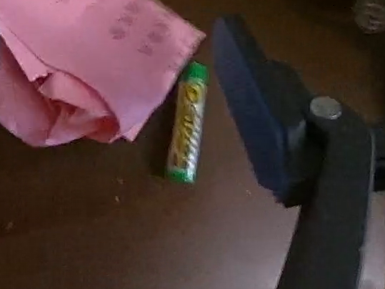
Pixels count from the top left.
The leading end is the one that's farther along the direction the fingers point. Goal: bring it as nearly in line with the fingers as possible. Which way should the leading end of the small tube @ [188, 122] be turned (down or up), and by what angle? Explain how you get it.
Ends: upper [195, 61]; lower [179, 183]
Axis, lower to upper (right, down, forward): (0.11, -0.99, 0.07)
Fingers: (-0.19, -0.72, 0.67)
Result: Turn it 41° down
